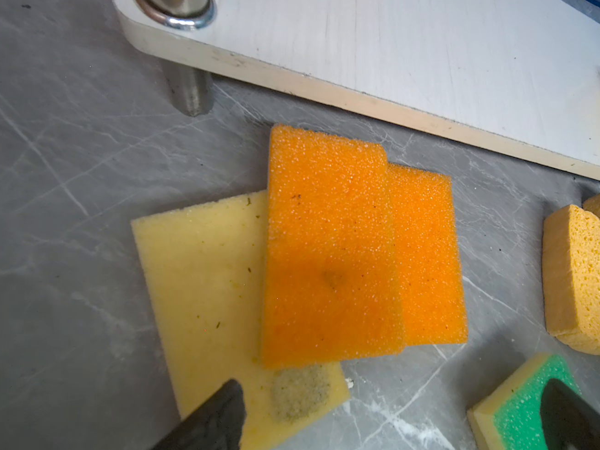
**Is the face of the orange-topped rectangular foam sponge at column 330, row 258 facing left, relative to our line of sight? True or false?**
false

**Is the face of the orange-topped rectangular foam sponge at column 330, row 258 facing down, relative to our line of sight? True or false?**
false

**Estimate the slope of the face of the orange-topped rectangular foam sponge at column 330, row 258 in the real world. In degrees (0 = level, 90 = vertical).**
0°

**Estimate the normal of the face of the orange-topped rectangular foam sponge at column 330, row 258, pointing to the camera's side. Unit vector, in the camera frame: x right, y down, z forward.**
[0.17, -0.33, -0.93]

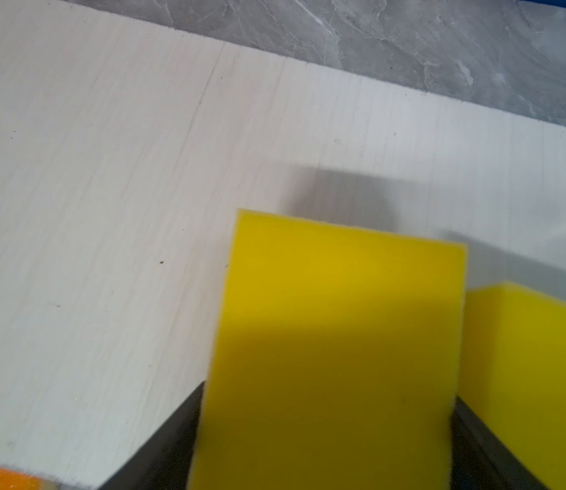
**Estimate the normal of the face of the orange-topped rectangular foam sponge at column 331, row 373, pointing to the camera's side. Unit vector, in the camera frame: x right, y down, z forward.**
[-0.17, -0.09, -0.98]

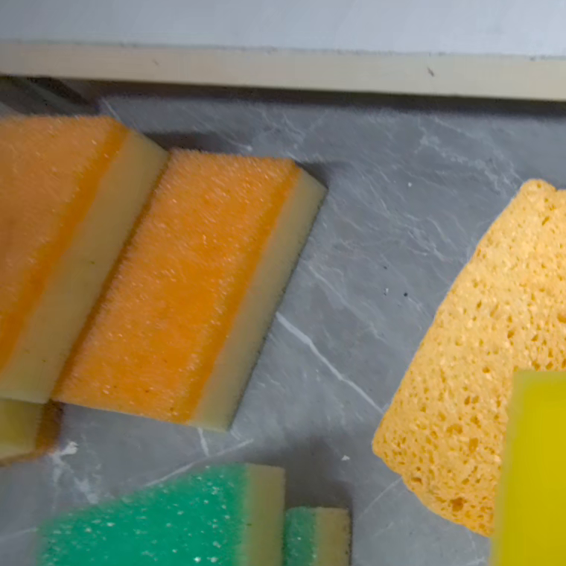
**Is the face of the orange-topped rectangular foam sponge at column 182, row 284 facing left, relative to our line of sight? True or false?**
true

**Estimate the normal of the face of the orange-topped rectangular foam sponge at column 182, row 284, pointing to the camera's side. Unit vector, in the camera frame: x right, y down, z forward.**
[-0.67, -0.42, -0.61]

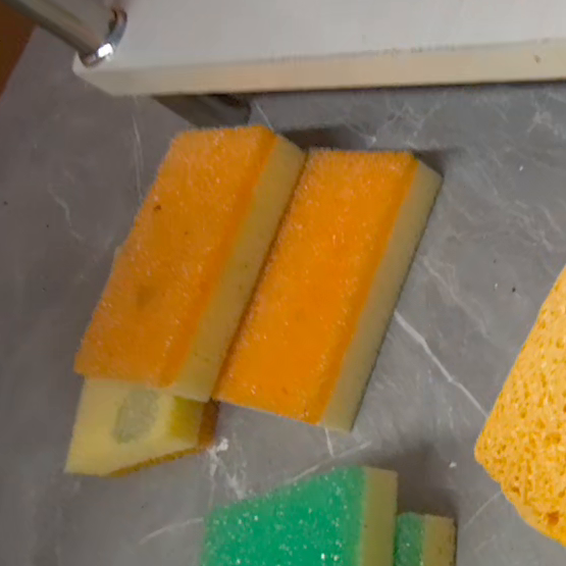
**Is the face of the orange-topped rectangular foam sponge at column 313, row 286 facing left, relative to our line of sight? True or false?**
true

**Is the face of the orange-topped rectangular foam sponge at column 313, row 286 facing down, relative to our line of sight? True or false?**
false

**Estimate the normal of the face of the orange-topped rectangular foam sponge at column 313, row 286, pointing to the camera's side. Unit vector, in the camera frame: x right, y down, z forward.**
[-0.75, -0.39, -0.54]

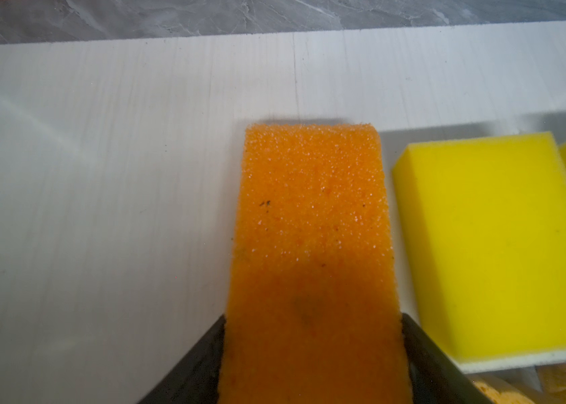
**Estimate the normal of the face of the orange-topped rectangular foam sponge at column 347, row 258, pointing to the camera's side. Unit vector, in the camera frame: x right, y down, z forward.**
[-0.13, -0.35, -0.93]

